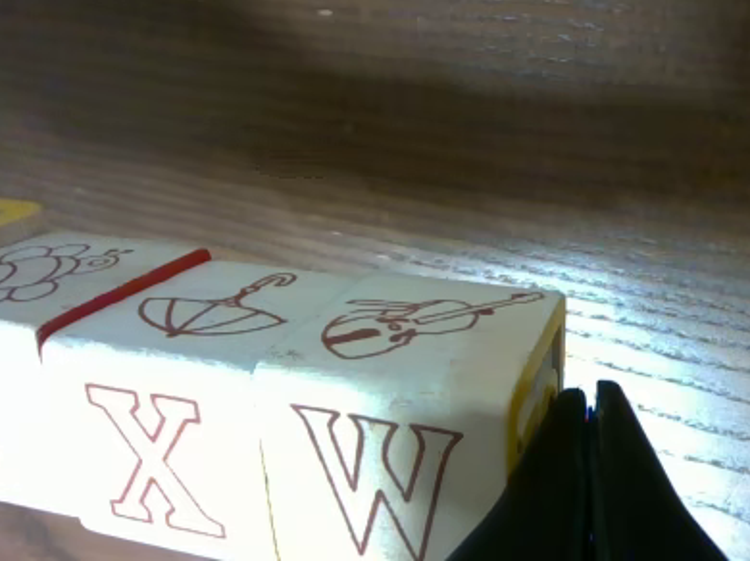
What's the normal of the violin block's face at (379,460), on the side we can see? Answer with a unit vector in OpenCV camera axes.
x=-0.45, y=0.35, z=-0.82

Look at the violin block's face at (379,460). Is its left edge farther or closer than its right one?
farther

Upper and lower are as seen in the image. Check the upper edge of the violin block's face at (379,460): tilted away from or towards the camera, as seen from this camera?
towards

